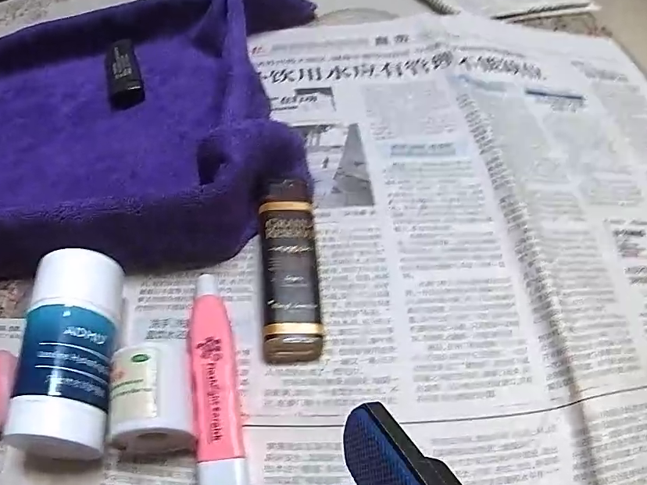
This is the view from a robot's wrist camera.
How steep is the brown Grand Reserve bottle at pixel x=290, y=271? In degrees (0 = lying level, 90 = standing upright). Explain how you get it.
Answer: Ends: upper x=285, y=179; lower x=292, y=363
Axis, lower to upper (right, down, forward): (-0.08, -0.83, 0.55)
Up: (0.00, -0.61, -0.79)
Result: 4°
